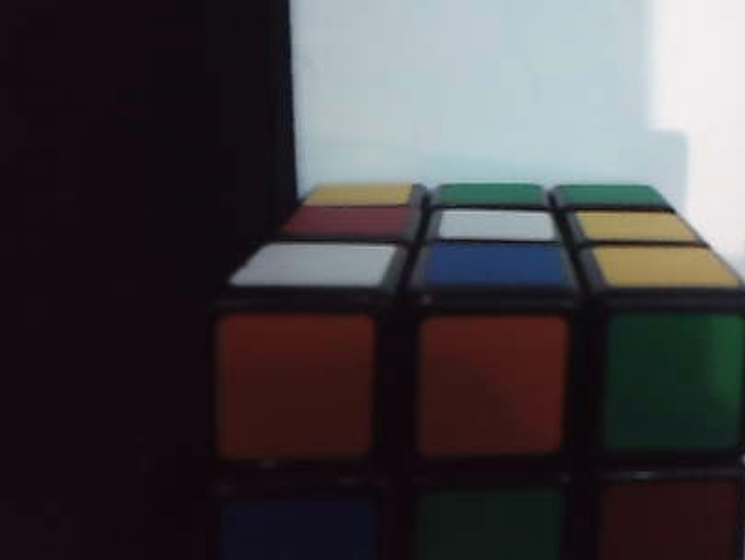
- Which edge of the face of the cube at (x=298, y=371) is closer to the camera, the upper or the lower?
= Upper.
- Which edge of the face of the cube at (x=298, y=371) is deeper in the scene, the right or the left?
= Left.
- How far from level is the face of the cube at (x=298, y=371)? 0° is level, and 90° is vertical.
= 3°.
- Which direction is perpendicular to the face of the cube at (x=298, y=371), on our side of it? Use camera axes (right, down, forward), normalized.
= x=-0.13, y=0.27, z=-0.95
